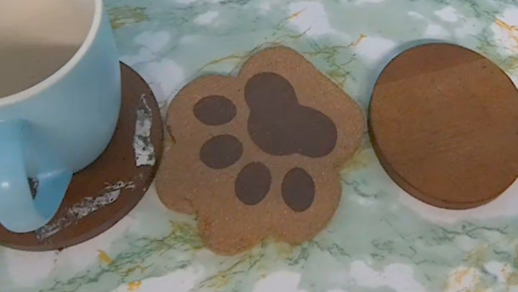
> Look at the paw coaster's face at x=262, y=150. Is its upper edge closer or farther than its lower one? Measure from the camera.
Farther
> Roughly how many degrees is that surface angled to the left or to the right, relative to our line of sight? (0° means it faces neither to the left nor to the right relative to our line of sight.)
0°
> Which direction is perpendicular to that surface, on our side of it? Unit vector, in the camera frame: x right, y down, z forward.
x=-0.01, y=-0.40, z=-0.92
